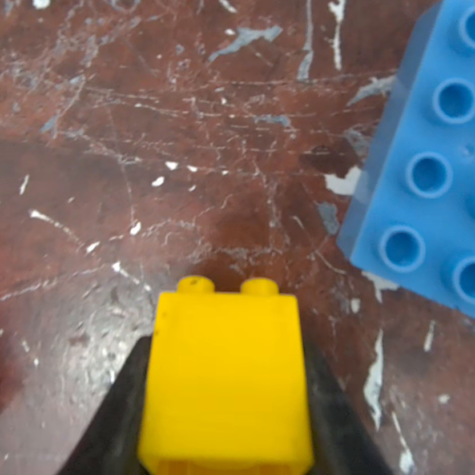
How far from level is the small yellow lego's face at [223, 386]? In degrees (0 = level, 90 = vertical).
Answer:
38 degrees.
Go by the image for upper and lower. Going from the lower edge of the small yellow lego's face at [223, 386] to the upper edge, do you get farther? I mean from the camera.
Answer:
Yes.
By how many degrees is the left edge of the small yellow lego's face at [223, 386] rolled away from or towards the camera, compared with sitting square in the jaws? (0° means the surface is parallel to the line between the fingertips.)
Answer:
2 degrees away.
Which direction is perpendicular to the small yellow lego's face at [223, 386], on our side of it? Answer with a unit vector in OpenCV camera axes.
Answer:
[0.01, -0.44, -0.90]
